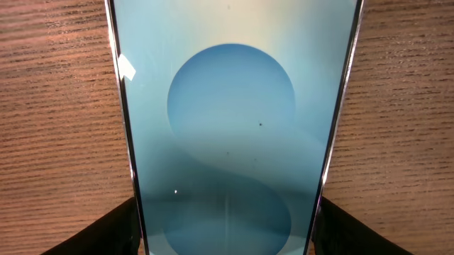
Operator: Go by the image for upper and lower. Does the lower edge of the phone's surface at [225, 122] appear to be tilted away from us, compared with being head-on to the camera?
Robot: yes
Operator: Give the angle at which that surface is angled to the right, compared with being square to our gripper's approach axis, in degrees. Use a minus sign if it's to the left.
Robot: 1
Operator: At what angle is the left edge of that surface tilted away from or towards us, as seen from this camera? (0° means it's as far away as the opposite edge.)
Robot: 1 deg towards
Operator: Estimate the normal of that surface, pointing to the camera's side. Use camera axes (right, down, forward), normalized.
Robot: (0.02, 0.36, -0.93)
